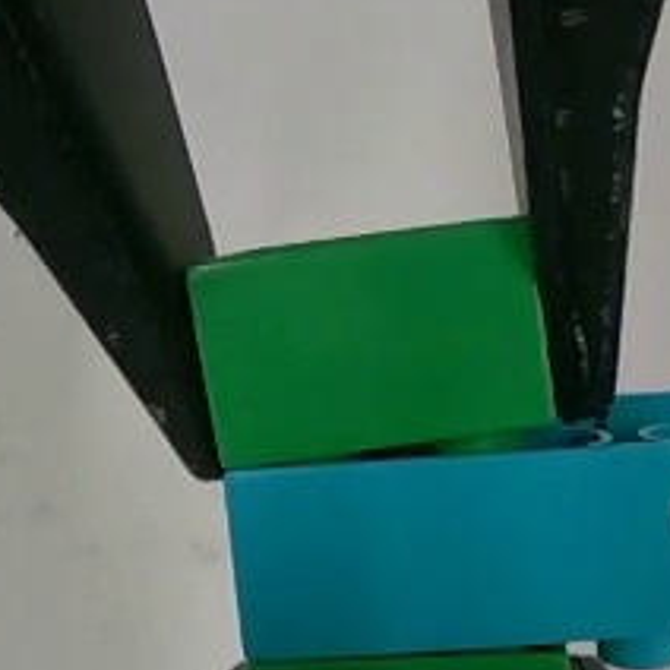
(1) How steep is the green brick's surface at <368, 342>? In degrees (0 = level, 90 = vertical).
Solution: 35 degrees
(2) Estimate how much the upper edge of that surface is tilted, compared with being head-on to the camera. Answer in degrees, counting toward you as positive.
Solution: 4
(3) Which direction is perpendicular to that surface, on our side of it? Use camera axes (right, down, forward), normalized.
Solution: (-0.02, 0.06, -1.00)
